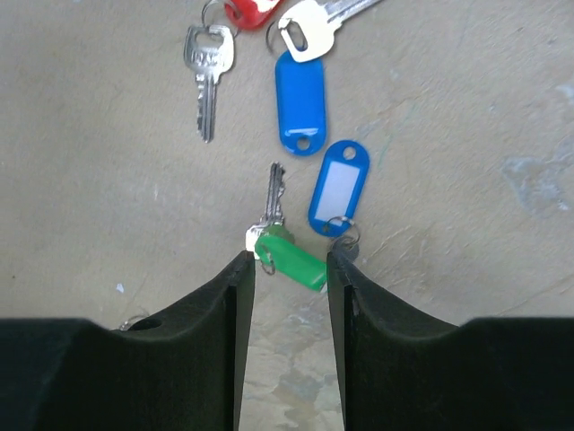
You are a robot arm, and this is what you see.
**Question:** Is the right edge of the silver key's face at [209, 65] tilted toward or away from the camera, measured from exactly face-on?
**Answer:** Toward

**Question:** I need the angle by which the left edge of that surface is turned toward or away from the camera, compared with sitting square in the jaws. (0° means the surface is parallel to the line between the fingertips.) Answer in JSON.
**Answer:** {"direction": "away", "degrees": 10}

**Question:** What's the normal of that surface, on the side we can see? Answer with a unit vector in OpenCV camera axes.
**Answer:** (-0.19, 0.26, -0.94)

